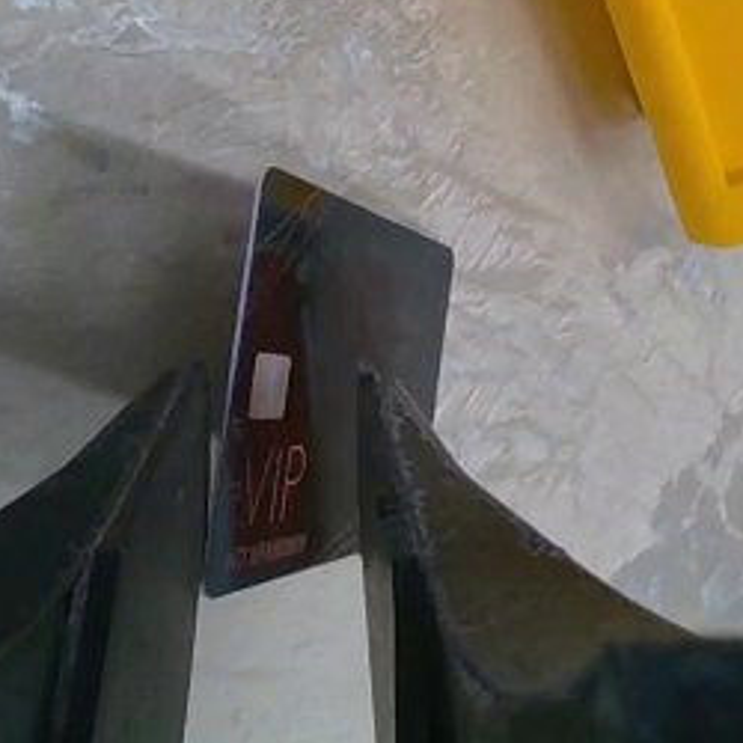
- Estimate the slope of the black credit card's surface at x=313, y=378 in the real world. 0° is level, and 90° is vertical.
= 21 degrees
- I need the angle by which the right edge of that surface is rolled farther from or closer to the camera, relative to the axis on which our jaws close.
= 59 degrees farther from the camera
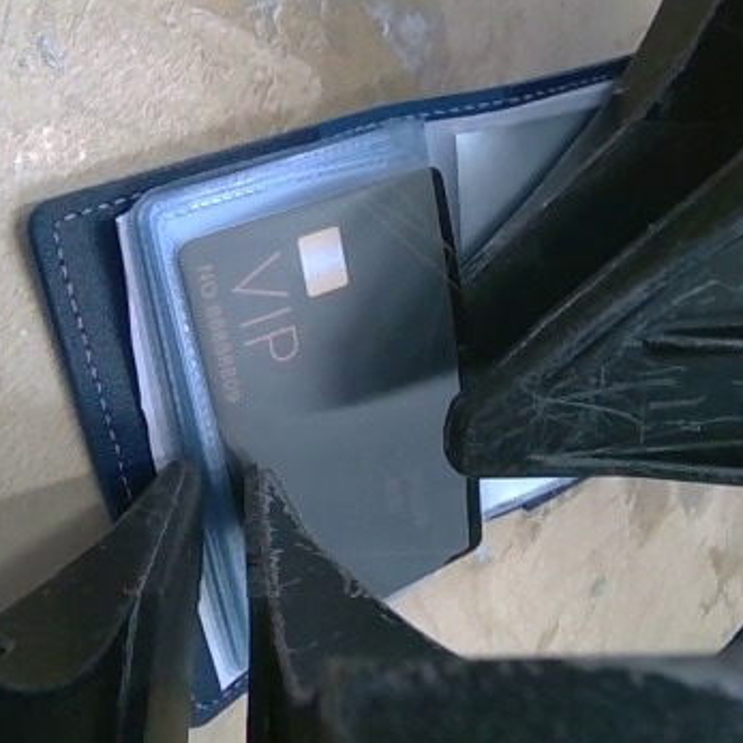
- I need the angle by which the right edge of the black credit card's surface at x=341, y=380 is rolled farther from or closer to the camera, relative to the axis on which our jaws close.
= 28 degrees farther from the camera
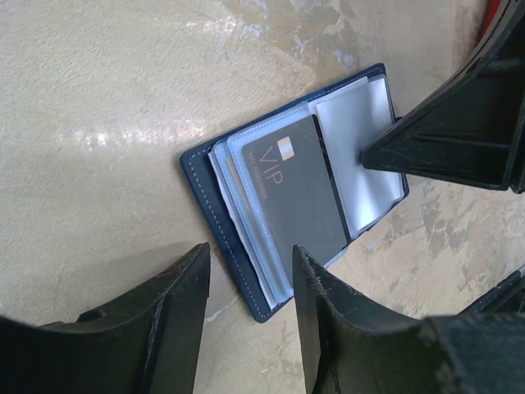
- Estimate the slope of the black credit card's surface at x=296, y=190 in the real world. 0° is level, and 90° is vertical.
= 2 degrees
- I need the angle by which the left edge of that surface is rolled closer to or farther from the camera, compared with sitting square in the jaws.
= 34 degrees closer to the camera
